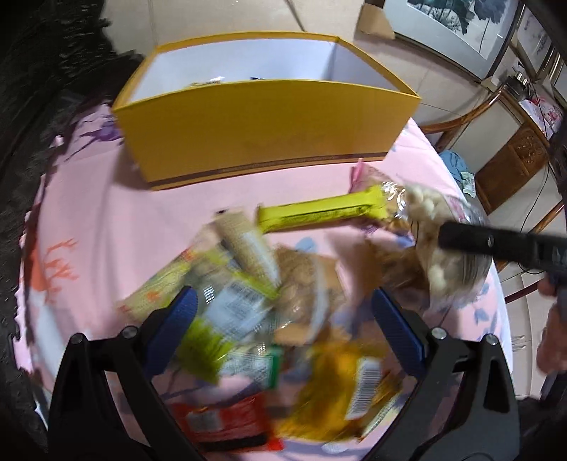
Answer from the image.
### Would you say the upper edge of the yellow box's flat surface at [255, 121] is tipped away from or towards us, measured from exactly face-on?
Towards us.

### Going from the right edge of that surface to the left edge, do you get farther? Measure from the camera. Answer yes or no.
No.

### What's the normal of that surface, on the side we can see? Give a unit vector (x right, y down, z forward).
x=0.25, y=0.89, z=-0.38

